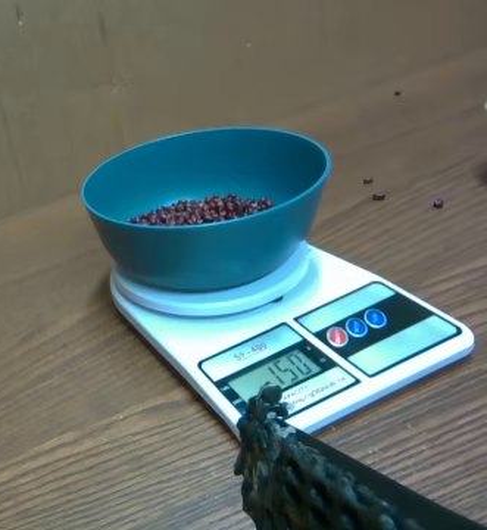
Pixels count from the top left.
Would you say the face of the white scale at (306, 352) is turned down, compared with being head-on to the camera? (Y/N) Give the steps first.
Normal (right, down, forward): x=0.03, y=-0.79, z=-0.62
Result: N
